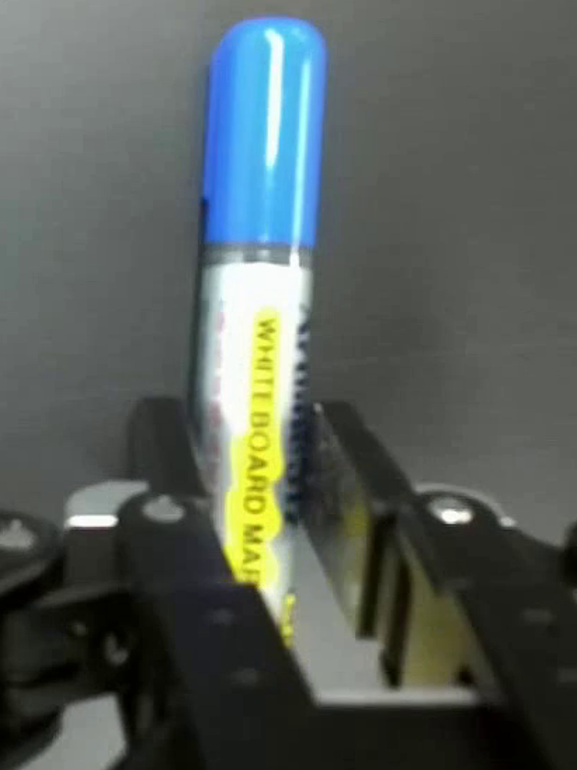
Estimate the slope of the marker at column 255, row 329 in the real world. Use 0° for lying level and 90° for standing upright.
1°
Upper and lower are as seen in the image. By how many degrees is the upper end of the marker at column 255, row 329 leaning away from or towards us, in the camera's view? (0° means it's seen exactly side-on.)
0°
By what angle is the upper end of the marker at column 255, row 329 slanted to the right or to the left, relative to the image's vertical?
Right by 1°
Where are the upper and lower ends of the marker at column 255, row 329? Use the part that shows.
column 262, row 18 and column 248, row 635
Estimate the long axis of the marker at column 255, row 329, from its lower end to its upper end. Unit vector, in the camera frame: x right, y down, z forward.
[0.03, -1.00, -0.05]
